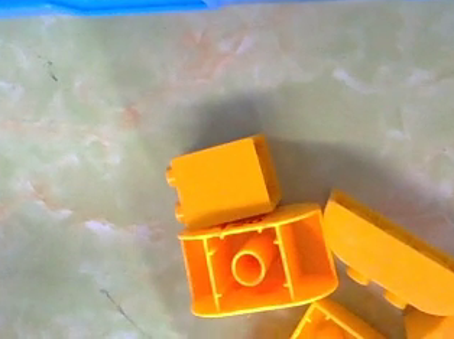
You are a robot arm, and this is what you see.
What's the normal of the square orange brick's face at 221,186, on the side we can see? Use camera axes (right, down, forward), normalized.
x=-0.24, y=0.09, z=-0.97
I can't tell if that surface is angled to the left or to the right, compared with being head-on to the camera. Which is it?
Left
